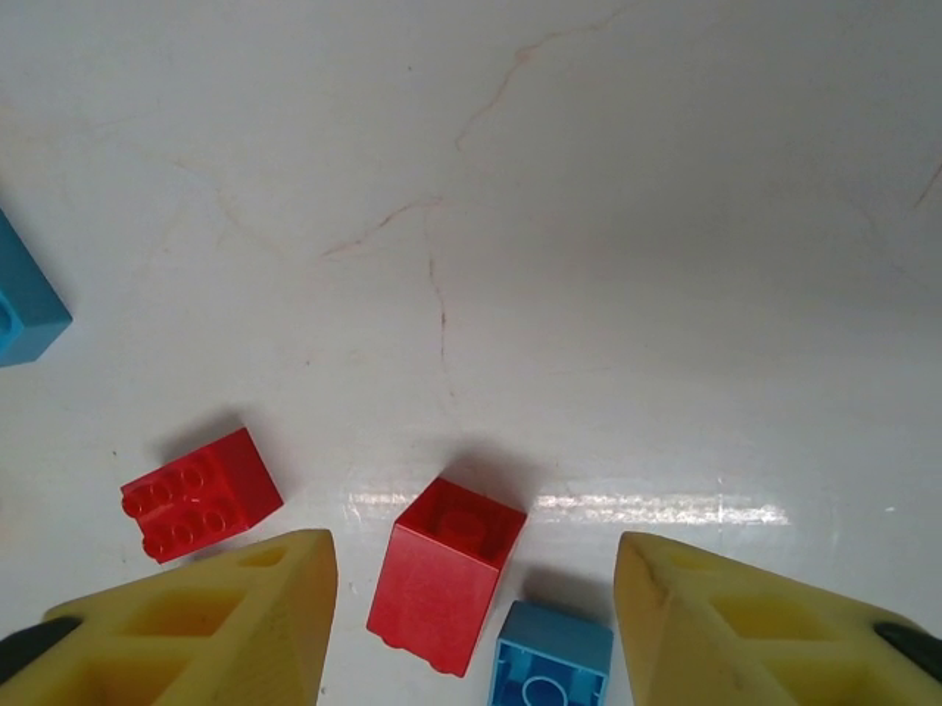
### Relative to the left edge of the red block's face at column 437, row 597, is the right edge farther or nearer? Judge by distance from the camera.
Nearer.

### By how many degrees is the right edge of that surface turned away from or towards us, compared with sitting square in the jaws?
Towards by 19 degrees.

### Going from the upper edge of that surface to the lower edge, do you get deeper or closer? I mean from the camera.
Deeper.

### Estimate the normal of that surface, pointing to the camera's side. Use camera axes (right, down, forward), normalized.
[-0.33, 0.19, -0.93]

